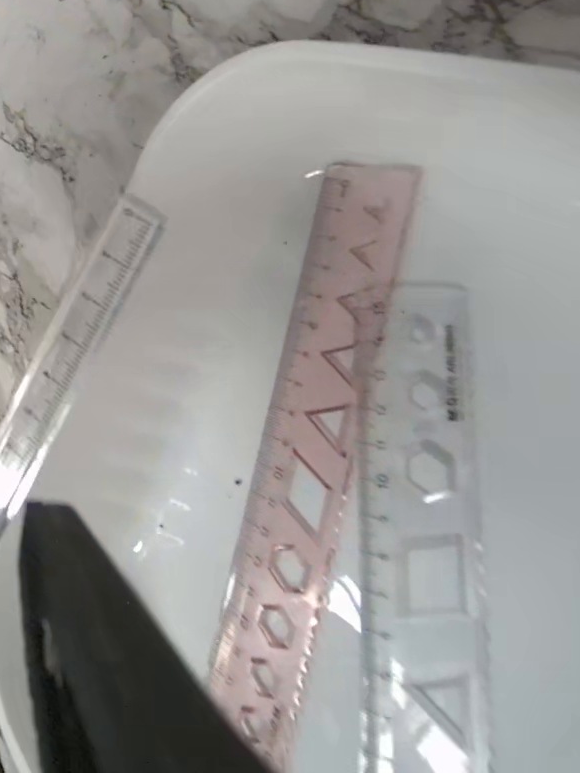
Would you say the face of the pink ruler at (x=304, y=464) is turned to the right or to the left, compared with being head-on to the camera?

left

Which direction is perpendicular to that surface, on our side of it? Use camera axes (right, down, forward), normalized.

(-0.54, -0.10, -0.84)

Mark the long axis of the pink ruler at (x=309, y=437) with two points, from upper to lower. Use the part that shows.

(x=370, y=161) and (x=240, y=745)

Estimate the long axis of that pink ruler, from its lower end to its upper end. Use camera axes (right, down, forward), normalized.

(0.27, -0.96, -0.06)

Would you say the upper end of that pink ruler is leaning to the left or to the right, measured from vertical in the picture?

right

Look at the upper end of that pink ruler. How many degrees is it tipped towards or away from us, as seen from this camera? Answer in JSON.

{"direction": "towards", "degrees": 7}

